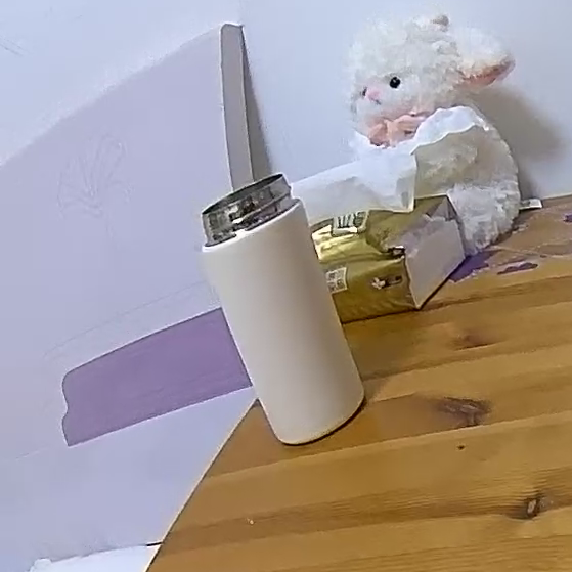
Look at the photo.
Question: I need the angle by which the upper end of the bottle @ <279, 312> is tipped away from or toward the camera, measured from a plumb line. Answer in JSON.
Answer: {"direction": "toward", "degrees": 1}

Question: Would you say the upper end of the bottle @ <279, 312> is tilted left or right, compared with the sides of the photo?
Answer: left

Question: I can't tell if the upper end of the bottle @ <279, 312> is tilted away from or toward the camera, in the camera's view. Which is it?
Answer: toward

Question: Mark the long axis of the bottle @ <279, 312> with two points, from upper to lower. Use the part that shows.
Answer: <237, 190> and <329, 432>

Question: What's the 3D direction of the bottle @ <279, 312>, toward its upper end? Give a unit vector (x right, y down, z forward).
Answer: (-0.39, -0.88, -0.27)

